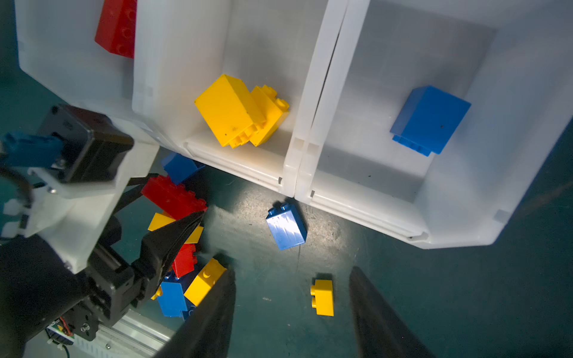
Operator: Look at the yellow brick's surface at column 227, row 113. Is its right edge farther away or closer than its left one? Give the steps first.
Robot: Normal (right, down, forward): (-0.19, 0.27, -0.95)
Result: closer
